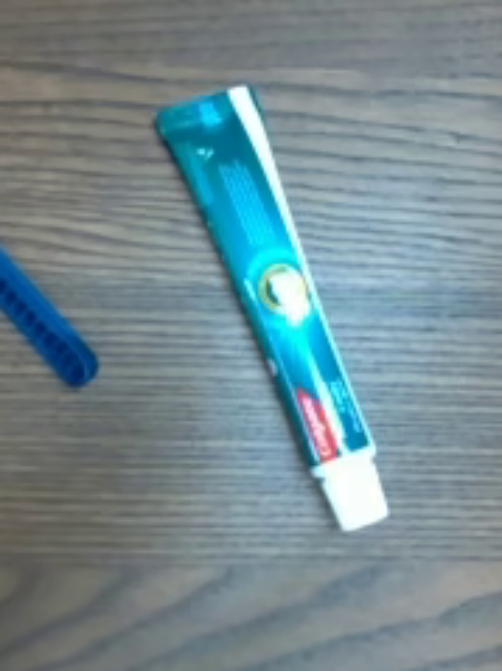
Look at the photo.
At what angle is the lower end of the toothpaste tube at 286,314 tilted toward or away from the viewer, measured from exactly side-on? 8° toward
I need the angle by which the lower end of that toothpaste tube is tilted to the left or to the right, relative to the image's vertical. 21° right
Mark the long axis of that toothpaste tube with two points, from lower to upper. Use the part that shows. 367,525 and 201,95
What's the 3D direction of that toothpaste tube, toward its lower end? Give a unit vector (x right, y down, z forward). [0.35, 0.93, -0.13]
